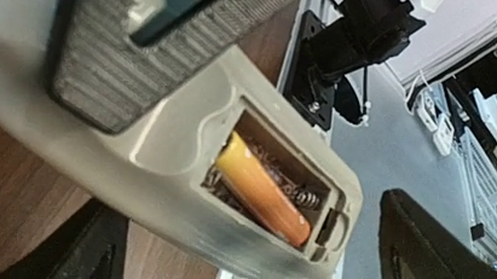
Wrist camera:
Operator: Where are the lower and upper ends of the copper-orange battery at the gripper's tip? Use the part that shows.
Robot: (x=304, y=243) and (x=219, y=142)
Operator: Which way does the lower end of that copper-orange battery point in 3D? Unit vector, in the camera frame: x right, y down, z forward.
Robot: (0.54, 0.72, 0.45)
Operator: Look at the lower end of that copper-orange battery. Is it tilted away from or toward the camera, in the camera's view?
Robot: away
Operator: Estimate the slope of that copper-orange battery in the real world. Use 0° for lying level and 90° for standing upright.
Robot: 10°
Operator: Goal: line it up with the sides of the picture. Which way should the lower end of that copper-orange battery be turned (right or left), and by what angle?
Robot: turn it left by 40°
